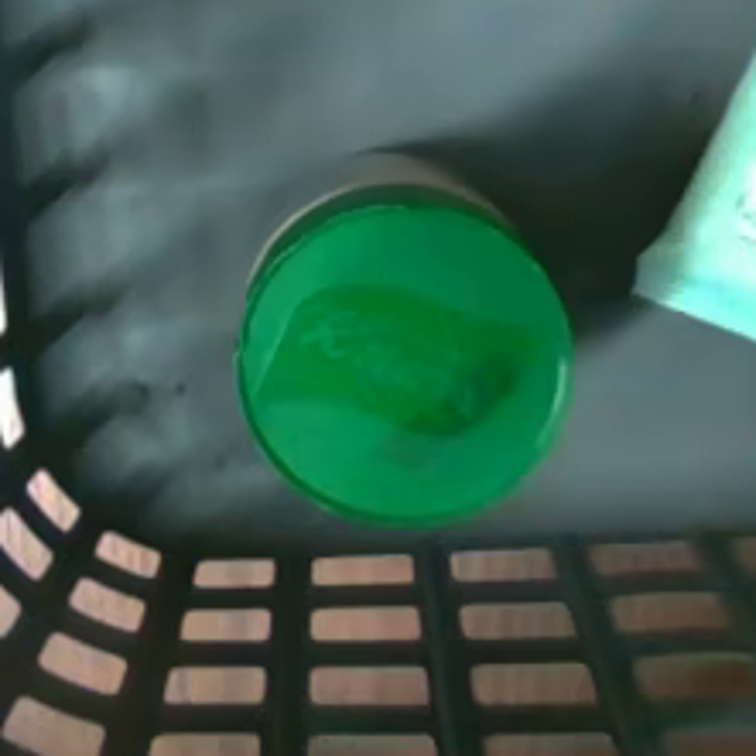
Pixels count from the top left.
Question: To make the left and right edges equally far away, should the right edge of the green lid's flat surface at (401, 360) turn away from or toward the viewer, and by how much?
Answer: Turn it 4° toward the viewer

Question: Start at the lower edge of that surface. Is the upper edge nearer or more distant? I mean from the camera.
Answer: Nearer

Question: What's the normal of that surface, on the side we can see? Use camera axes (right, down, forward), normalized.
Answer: x=0.04, y=0.27, z=-0.96

